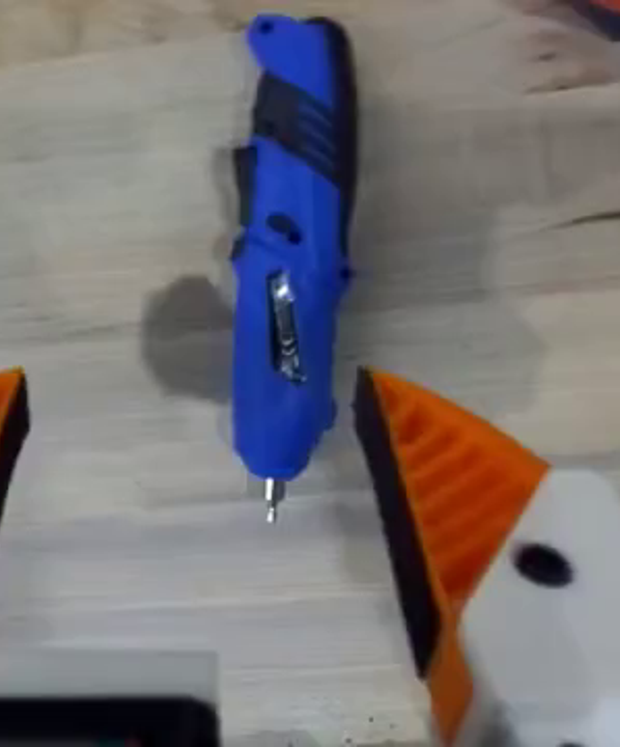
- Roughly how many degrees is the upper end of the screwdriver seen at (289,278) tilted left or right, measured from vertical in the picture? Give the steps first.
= Ends: upper (309,16); lower (269,521)
Result: 5° right
